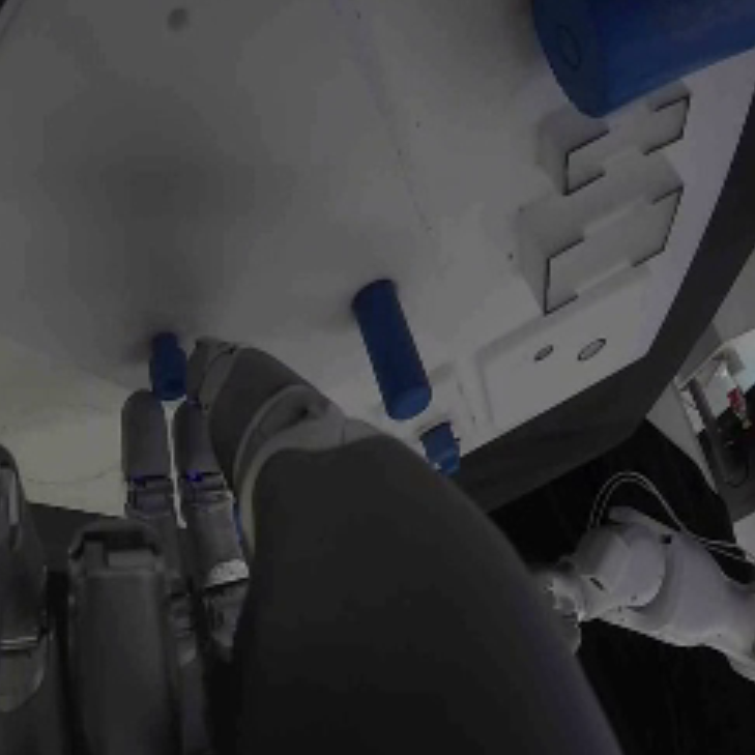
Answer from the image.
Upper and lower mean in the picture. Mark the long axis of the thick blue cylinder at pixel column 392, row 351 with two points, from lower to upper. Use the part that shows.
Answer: column 415, row 415 and column 368, row 288
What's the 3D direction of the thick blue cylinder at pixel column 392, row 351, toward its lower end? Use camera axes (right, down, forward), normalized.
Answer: x=0.36, y=0.85, z=-0.39
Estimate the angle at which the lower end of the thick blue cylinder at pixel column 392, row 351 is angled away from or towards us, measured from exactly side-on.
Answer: Towards us by 25°
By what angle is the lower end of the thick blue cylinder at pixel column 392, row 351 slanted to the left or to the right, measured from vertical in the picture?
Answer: To the right by 20°
